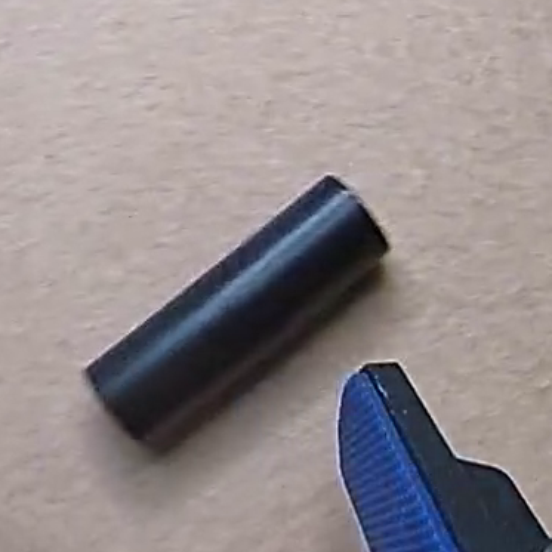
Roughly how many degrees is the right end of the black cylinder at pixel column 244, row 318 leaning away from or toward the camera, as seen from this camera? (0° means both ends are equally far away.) 0 degrees
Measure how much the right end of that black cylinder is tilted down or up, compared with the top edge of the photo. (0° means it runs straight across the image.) Up by 39 degrees
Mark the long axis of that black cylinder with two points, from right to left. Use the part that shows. column 370, row 213 and column 115, row 419
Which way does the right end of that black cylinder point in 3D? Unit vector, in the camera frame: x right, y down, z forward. x=0.77, y=-0.63, z=0.05
